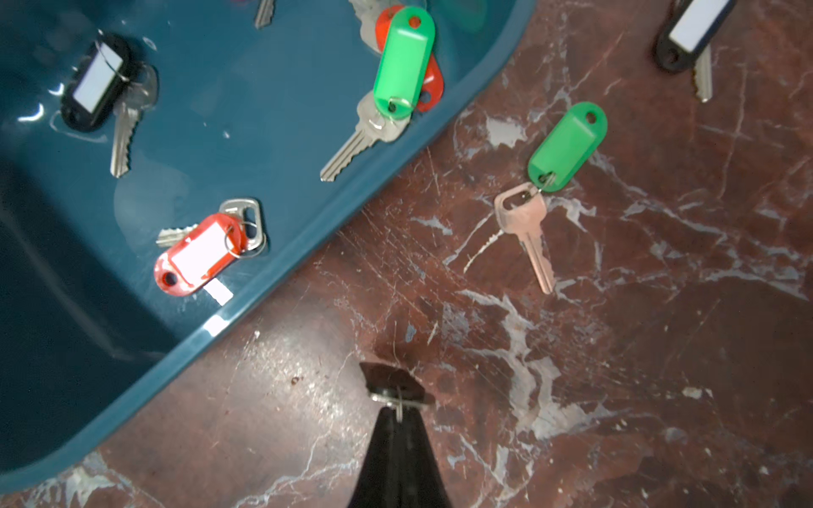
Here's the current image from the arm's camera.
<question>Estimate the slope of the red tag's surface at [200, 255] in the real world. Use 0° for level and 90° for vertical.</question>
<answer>4 degrees</answer>
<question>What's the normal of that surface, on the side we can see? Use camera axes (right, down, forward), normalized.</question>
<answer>[-0.01, 0.06, -1.00]</answer>
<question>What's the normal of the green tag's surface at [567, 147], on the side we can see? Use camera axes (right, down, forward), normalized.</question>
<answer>[0.04, -0.03, -1.00]</answer>
